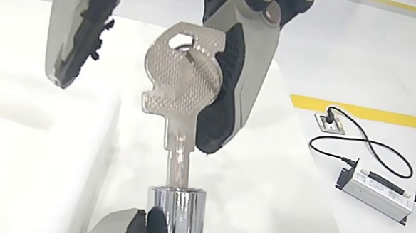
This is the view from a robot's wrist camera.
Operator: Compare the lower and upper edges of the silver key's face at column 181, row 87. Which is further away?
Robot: Upper.
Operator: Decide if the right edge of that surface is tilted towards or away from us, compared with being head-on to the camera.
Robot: Away.
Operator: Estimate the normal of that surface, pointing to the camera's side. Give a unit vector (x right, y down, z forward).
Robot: (0.24, -0.15, -0.96)
